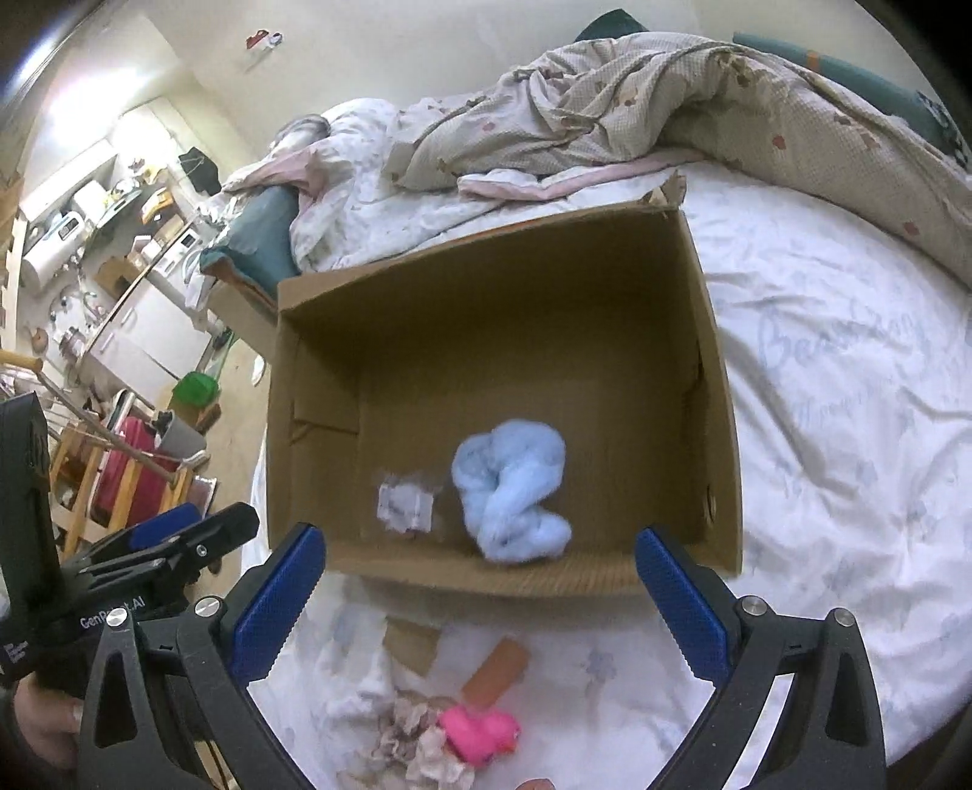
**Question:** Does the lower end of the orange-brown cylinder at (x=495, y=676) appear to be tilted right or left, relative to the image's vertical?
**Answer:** left

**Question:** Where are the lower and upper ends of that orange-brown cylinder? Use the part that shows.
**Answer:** (x=467, y=708) and (x=521, y=643)

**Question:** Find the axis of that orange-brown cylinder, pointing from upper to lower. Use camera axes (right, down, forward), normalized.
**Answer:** [-0.57, 0.77, -0.28]

